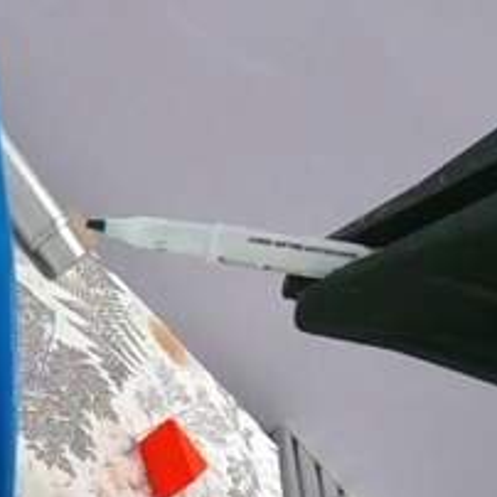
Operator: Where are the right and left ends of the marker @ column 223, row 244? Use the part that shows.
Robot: column 365, row 265 and column 86, row 224
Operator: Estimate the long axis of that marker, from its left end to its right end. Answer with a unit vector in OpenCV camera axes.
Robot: x=0.97, y=0.17, z=0.15
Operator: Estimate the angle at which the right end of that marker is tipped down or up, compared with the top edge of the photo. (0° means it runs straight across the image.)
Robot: down by 8°
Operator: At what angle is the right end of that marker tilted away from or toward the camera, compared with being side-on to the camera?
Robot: away by 7°
